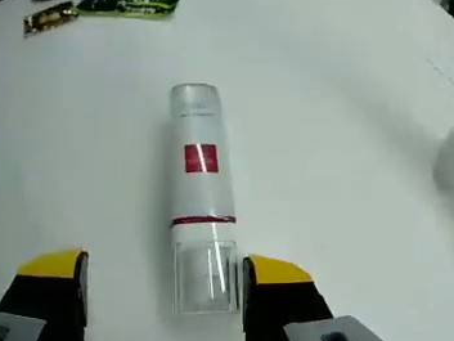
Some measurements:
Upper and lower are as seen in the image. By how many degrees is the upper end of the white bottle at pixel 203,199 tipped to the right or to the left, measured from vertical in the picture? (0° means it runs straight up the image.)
left by 3 deg
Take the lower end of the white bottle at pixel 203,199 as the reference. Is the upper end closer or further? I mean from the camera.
further
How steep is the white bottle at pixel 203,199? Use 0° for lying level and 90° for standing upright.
3 deg
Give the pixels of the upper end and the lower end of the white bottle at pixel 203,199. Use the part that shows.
193,83 and 207,313
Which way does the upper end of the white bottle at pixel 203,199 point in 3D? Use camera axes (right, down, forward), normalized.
(-0.11, -0.90, 0.42)
